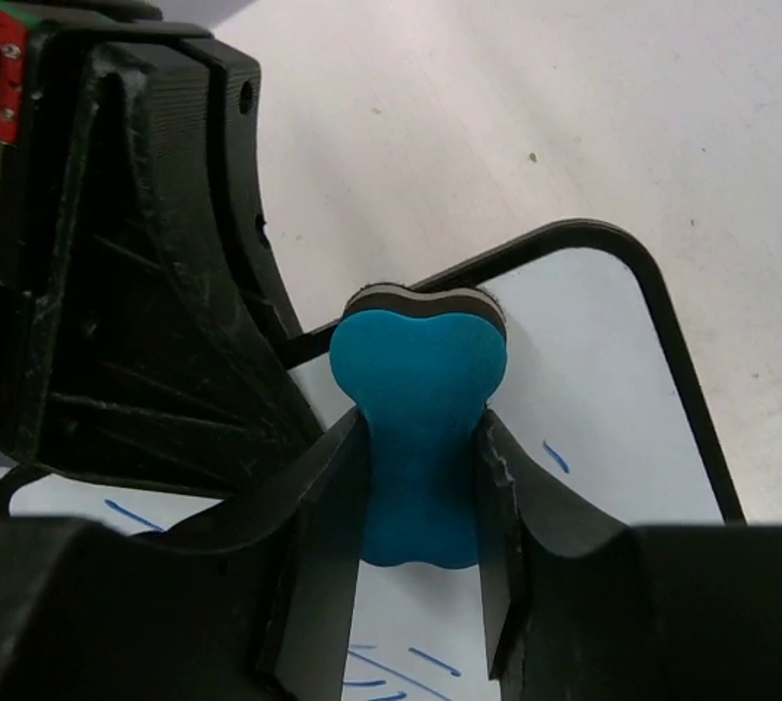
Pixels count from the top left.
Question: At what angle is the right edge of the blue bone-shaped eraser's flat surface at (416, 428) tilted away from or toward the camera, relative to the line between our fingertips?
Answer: 3° toward

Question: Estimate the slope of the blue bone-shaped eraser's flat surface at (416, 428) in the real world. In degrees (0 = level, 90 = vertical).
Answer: 37°

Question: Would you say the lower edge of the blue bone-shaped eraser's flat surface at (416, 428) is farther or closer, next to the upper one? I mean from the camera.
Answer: farther

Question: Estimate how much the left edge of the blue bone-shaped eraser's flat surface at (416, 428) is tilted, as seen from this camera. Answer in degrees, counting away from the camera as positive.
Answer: 7

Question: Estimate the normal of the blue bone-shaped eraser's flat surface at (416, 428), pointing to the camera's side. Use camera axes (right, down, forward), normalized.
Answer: (-0.14, 0.37, -0.92)

